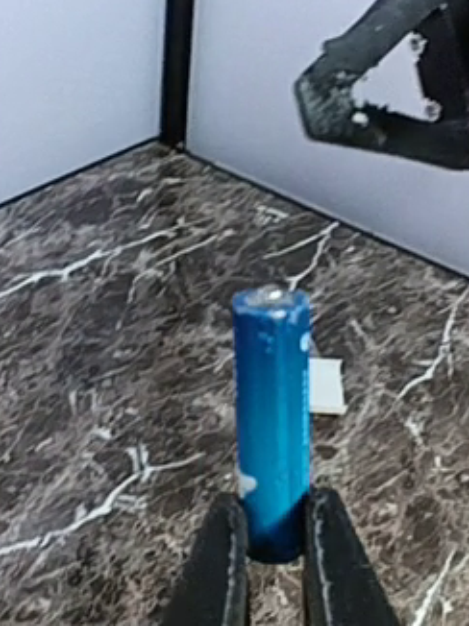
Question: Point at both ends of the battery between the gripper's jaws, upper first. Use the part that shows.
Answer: (271,286) and (276,563)

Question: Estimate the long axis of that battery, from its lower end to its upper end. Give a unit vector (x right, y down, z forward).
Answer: (-0.03, -0.97, -0.26)

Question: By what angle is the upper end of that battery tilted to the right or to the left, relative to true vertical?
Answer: 10 degrees left

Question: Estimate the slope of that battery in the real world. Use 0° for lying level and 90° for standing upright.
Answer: 64 degrees

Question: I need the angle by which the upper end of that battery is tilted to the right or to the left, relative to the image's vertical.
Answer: 1 degree left

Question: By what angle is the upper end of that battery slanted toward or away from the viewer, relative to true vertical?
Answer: 24 degrees away

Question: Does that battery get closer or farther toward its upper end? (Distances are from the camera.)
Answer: closer

